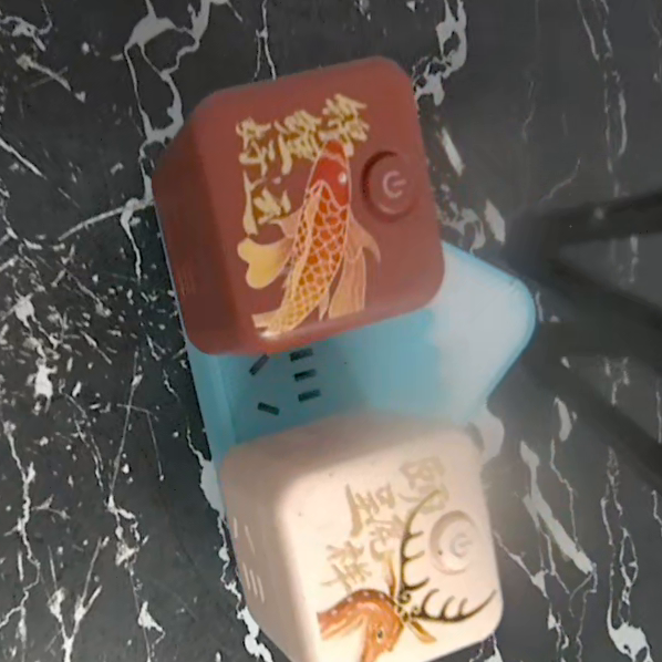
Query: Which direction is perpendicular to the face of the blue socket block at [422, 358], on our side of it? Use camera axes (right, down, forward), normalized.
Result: [0.40, -0.05, -0.92]
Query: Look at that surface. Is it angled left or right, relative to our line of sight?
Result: Right.
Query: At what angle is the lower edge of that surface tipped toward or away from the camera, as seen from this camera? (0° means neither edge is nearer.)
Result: 1 degree toward.
